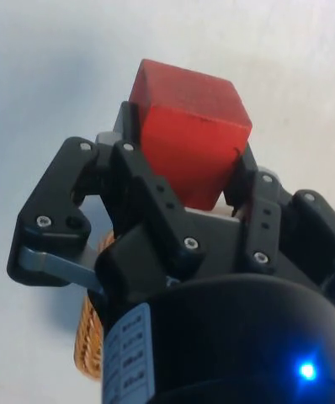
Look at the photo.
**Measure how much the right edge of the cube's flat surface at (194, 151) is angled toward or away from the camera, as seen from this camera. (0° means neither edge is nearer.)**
away from the camera by 9 degrees

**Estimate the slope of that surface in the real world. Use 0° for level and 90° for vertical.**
4 degrees

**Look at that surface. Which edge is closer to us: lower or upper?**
the upper edge

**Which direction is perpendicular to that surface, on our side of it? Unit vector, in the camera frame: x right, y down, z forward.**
(0.09, 0.54, -0.83)

